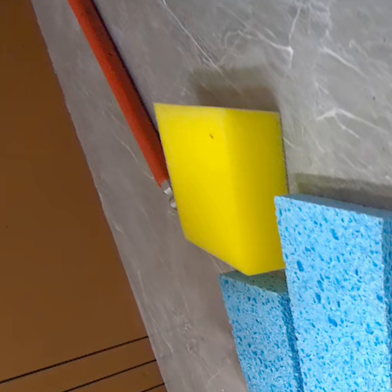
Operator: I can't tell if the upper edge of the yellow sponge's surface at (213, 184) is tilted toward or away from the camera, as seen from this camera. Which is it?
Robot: toward
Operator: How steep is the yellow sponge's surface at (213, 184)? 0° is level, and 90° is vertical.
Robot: 1 degree
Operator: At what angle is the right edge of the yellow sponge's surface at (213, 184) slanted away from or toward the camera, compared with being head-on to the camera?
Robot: toward by 69 degrees
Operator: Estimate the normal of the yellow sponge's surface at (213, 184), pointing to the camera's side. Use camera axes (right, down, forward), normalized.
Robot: [-0.93, 0.16, -0.32]
